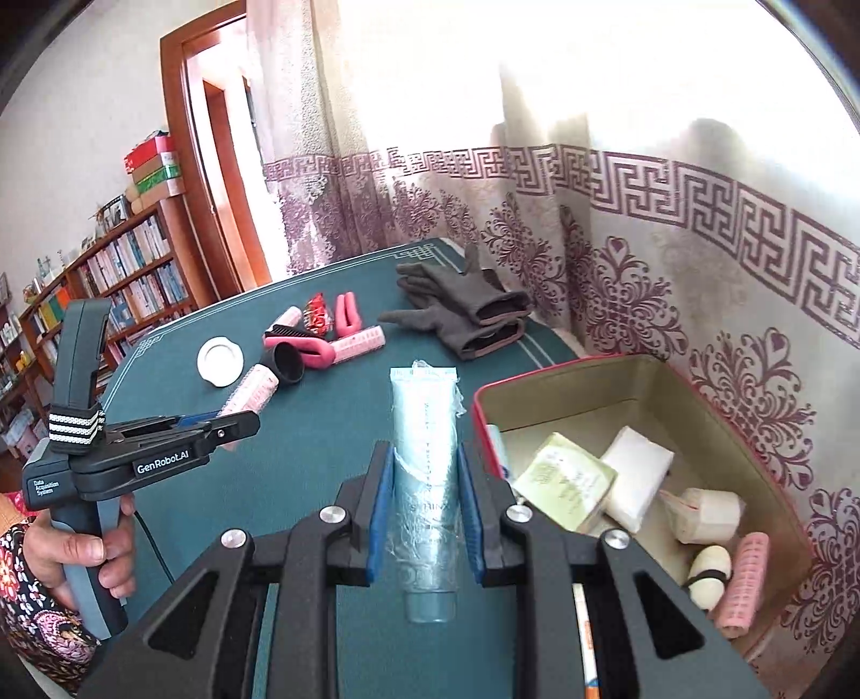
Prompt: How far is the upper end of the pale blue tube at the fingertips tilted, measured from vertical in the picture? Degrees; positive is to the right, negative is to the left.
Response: -1

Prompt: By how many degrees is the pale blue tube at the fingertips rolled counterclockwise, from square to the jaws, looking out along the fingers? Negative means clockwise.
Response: 1

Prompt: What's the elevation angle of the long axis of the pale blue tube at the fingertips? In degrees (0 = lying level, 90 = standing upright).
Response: 27 degrees

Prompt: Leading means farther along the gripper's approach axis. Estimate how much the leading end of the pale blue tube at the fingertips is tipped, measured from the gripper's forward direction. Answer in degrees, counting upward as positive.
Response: 53

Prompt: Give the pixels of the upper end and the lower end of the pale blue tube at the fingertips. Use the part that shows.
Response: (424,365) and (429,622)

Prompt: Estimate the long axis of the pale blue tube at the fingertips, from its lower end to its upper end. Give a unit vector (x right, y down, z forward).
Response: [-0.02, -0.90, 0.43]

